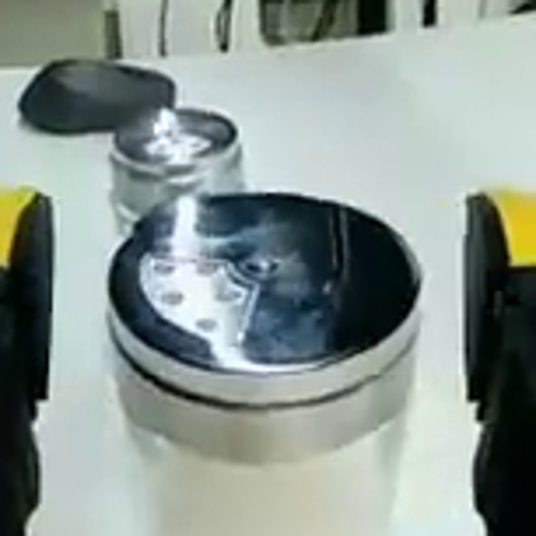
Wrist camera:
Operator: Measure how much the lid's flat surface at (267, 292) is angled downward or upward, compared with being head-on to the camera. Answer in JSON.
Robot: {"direction": "up", "degrees": 49}
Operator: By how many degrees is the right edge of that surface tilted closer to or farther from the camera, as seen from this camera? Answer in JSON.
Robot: {"direction": "closer", "degrees": 3}
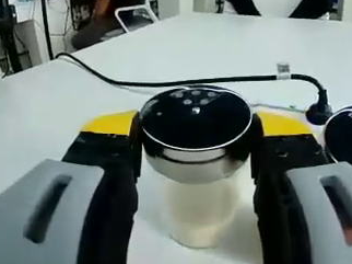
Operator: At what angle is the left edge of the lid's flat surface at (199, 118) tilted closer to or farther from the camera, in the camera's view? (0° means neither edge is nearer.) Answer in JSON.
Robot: {"direction": "none", "degrees": 0}
